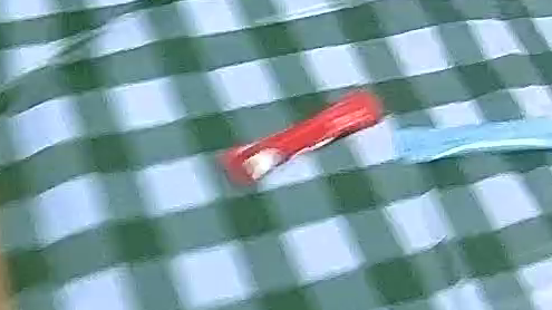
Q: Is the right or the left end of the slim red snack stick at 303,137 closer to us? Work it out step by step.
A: Ends: right 378,101; left 227,174
Axis, left to right (right, down, forward): (0.80, -0.39, 0.45)
Result: The left end.
